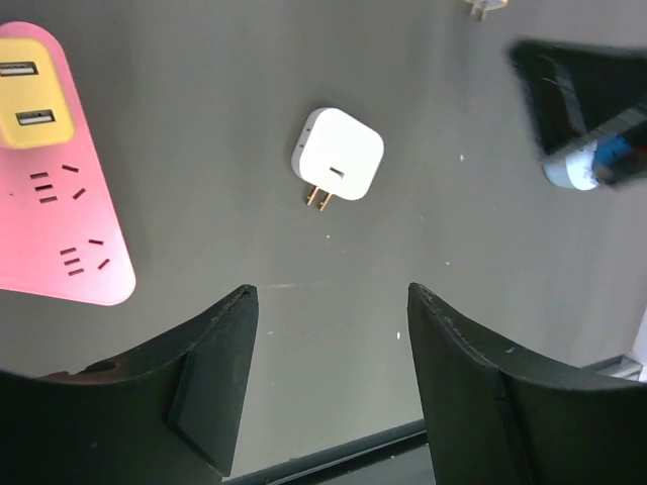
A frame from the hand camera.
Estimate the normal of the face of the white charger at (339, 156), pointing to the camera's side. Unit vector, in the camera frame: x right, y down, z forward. [0.46, 0.31, -0.83]
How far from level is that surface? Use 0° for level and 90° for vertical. 2°
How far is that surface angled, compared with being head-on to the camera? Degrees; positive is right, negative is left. 30
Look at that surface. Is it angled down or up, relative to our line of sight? down
